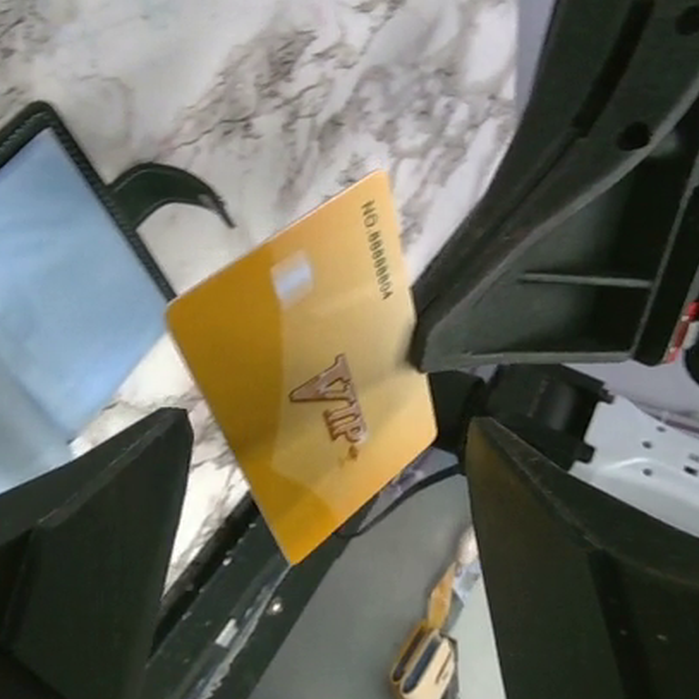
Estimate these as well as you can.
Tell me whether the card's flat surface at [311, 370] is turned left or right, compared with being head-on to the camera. Right.
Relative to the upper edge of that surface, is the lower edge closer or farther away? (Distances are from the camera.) Farther away.
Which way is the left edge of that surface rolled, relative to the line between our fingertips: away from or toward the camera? Toward the camera.
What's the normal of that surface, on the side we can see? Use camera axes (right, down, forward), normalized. (0.65, 0.37, -0.66)
